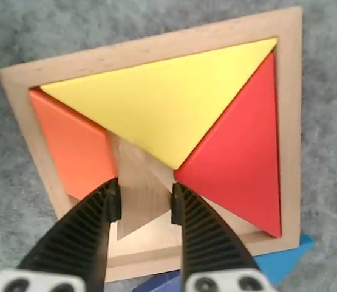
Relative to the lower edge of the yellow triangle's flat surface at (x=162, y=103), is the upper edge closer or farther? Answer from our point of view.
Closer.
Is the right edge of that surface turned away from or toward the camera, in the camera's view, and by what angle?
4 degrees away.
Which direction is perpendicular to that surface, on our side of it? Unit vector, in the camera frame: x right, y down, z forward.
(0.09, 0.38, -0.92)
